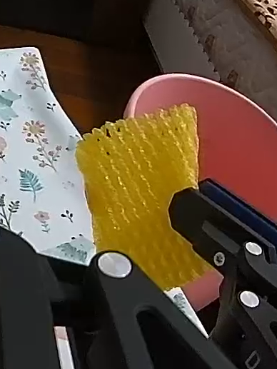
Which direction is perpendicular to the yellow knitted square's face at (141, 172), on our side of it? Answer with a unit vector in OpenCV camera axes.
x=-0.05, y=-0.24, z=-0.97

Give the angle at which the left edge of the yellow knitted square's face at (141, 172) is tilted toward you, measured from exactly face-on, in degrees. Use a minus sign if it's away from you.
-3

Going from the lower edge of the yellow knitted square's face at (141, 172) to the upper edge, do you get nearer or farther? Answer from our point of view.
Farther

